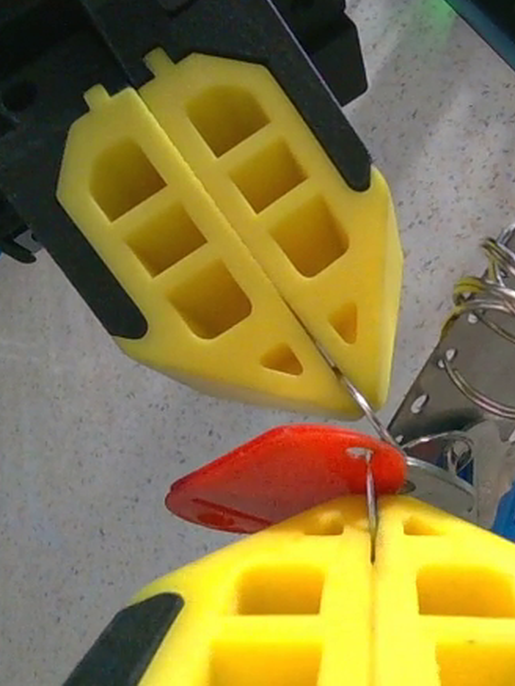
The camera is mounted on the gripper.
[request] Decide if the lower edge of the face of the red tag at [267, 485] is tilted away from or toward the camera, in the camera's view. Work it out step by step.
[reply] Normal (right, down, forward): x=-0.18, y=0.77, z=-0.61
Result: away
